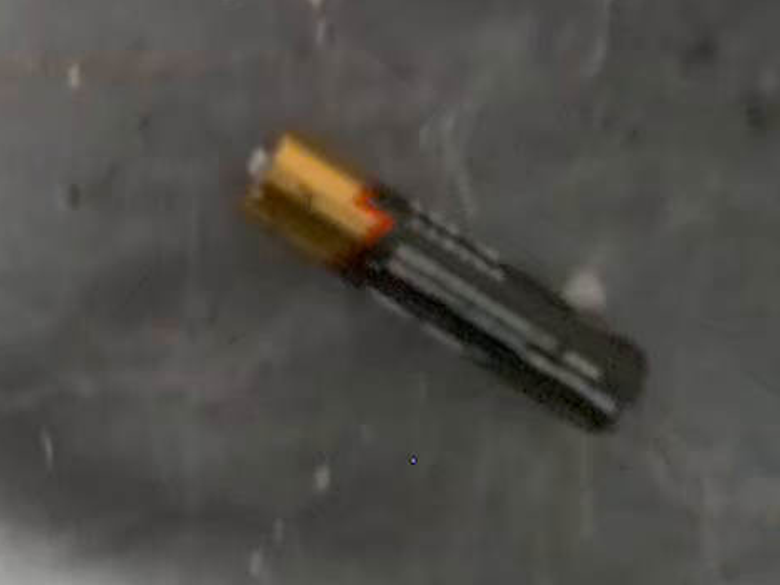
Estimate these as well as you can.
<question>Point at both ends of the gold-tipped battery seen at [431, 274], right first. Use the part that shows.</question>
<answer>[636, 402] and [250, 160]</answer>
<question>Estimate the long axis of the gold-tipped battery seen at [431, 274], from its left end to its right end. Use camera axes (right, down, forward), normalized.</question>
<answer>x=0.82, y=0.49, z=0.28</answer>
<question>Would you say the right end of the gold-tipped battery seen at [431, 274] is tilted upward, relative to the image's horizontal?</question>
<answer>no</answer>
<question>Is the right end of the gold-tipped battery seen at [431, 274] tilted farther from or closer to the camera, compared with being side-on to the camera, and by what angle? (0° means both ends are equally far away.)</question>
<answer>farther from the camera by 18 degrees</answer>
